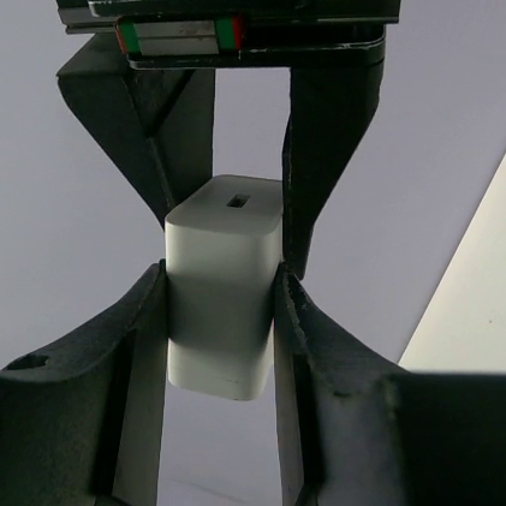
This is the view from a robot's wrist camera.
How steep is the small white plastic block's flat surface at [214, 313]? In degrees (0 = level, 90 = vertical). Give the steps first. Normal (right, down, forward): x=-0.14, y=0.45, z=-0.88
Up: x=-0.95, y=-0.32, z=-0.04
Result: 89°
